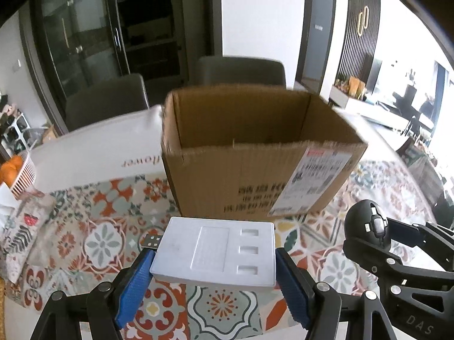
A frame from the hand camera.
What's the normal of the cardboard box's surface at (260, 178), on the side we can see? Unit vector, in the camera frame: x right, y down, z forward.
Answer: x=0.17, y=0.72, z=-0.68
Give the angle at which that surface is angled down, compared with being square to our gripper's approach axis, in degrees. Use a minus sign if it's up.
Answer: 41
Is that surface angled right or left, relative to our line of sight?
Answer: Right
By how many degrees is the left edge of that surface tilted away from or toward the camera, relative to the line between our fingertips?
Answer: 7° toward
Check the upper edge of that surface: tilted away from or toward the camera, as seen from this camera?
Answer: Toward
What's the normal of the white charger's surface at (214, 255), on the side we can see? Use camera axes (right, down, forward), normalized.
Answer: x=-0.01, y=-0.80, z=-0.60
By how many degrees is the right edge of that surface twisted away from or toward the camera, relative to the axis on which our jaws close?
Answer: 4° toward
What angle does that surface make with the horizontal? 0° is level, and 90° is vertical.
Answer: 9°
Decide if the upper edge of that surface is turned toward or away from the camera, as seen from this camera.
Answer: Away
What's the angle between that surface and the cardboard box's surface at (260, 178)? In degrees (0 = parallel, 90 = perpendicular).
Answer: 80°
